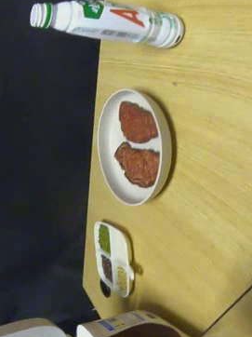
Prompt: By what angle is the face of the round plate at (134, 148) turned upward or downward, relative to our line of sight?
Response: Downward by 7 degrees.

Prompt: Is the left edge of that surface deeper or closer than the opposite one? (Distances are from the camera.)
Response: Deeper.

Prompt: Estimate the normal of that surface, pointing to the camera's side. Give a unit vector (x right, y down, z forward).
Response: (-0.87, 0.10, -0.48)

